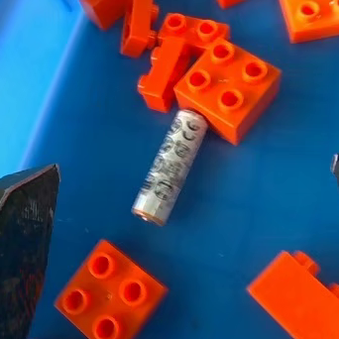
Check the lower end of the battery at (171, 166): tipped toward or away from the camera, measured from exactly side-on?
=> toward
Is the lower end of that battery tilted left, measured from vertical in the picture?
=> yes
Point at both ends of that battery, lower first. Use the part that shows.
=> (146, 220) and (195, 112)
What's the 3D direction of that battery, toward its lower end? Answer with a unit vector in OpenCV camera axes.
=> x=-0.39, y=0.88, z=-0.28
